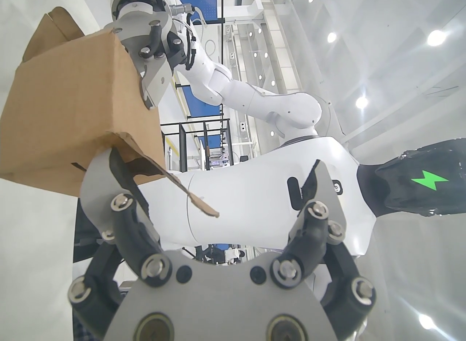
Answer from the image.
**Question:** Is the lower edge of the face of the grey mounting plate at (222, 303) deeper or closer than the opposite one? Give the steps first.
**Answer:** Normal (right, down, forward): [0.03, -0.72, -0.70]
Result: closer

